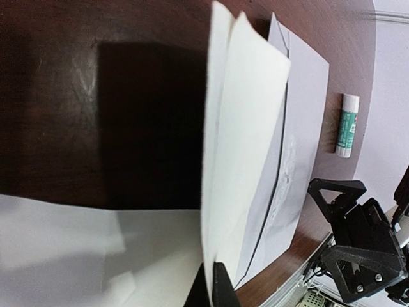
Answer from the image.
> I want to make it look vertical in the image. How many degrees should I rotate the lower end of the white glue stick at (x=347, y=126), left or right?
turn it 9° right
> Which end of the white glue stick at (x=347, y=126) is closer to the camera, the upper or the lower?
upper
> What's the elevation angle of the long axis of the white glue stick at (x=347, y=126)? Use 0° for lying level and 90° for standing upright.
0°
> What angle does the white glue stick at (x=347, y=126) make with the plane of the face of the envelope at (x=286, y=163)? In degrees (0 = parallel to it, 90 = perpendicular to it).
0°
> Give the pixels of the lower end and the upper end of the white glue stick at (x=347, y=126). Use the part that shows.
(x=342, y=156) and (x=351, y=95)
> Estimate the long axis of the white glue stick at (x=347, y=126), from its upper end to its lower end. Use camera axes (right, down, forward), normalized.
[0.02, 0.94, 0.35]
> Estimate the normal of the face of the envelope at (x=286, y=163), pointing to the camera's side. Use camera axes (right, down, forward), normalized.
[0.66, 0.26, -0.71]
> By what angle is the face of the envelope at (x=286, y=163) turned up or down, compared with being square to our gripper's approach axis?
2° up
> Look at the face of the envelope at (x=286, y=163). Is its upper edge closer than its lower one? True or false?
true
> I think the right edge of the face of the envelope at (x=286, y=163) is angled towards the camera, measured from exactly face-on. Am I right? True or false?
false
